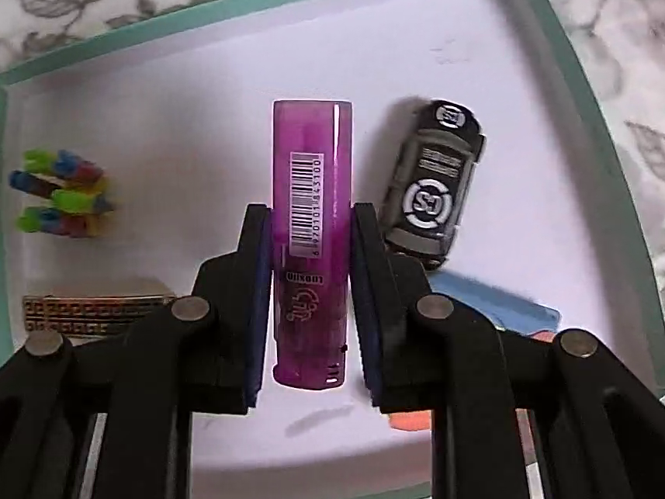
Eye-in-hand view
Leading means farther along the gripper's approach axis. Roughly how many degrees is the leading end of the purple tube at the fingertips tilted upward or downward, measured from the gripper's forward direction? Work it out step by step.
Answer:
Ends: upper <313, 101>; lower <312, 389>
Axis, lower to upper (right, down, forward): [0.00, -0.97, -0.22]
Fingers: [-0.06, -0.55, 0.83]
Result: 70 degrees upward
